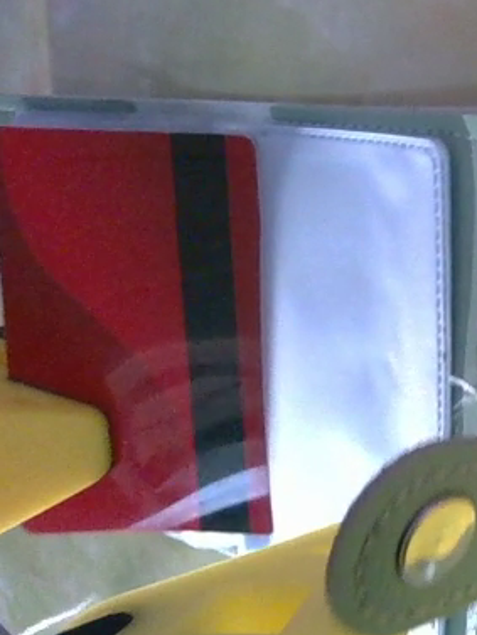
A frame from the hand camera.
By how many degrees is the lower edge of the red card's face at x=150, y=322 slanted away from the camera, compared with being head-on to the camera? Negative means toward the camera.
19
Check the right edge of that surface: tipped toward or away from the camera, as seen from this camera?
Toward.
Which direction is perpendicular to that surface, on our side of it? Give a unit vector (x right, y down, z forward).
x=-0.44, y=0.27, z=-0.85
